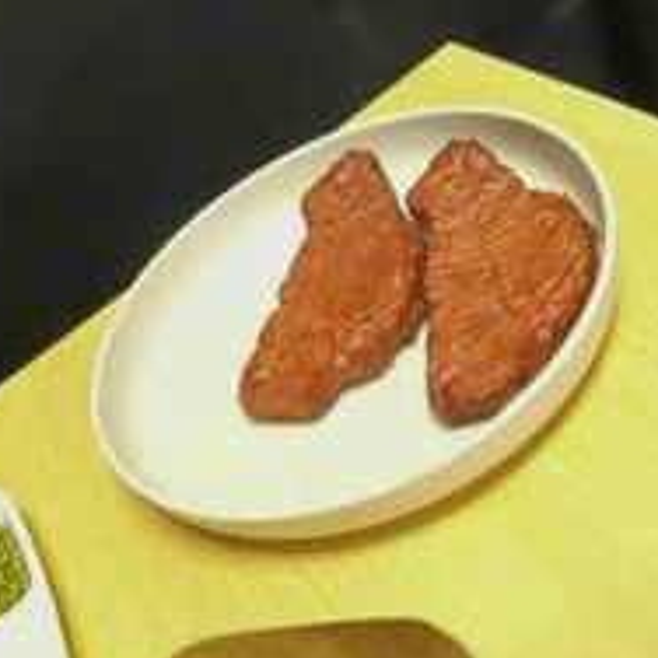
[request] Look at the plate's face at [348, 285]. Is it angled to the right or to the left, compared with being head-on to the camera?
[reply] Left
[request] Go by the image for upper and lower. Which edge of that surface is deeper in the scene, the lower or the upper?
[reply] Upper
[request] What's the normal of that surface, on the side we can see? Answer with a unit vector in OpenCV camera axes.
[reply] x=-0.53, y=-0.58, z=-0.62
